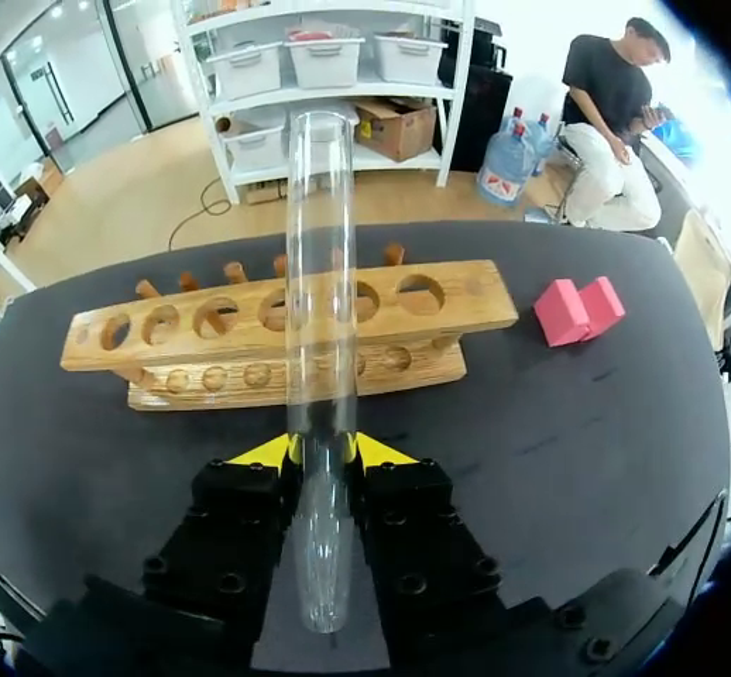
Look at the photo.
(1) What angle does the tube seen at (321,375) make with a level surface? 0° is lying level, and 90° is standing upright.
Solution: 20°.
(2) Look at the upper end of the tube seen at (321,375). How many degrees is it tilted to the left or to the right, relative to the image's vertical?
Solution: 1° left.
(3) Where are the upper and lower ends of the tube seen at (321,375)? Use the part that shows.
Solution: (320,112) and (327,632)
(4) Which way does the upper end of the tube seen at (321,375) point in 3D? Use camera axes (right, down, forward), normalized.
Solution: (-0.02, -1.00, 0.09)
